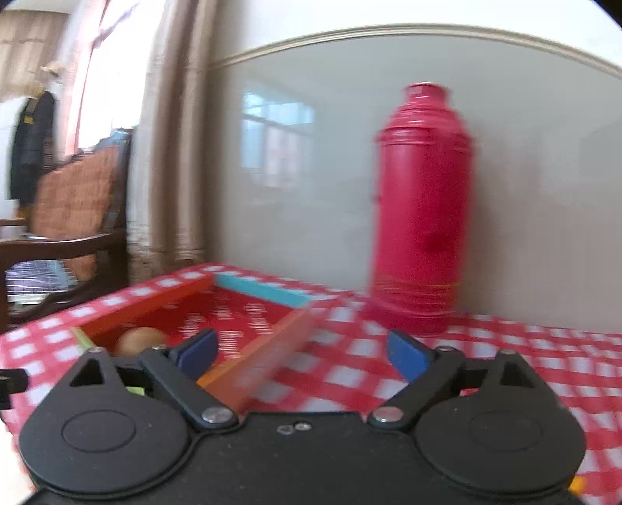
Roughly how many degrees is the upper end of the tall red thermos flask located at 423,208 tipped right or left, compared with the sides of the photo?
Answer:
4 degrees right
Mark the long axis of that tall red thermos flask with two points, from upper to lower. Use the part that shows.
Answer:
425,82 and 406,334
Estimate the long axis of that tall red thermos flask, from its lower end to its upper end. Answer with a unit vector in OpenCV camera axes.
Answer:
[0.03, -0.97, -0.23]
